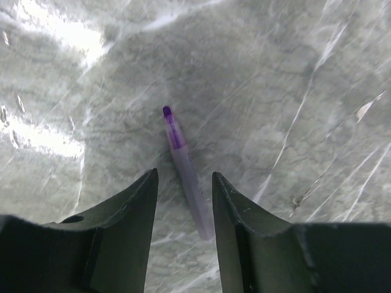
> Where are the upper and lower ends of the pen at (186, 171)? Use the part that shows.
(164, 106) and (209, 239)
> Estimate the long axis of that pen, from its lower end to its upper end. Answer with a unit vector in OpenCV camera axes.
(-0.26, -0.88, -0.40)
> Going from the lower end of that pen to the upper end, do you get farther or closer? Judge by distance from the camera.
closer
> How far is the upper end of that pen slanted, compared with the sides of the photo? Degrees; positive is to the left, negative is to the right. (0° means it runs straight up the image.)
18
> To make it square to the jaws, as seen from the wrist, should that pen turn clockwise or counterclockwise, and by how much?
turn it 17 degrees CW
